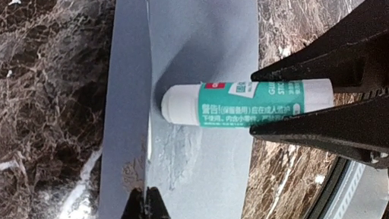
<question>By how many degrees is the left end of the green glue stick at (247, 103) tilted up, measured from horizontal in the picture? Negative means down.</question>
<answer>-5</answer>
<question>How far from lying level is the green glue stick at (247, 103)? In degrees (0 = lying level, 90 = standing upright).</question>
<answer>53°</answer>
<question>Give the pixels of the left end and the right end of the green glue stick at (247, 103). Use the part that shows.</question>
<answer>(161, 109) and (333, 93)</answer>
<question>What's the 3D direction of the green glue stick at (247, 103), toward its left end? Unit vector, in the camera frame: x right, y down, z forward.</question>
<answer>x=-0.95, y=0.05, z=0.31</answer>
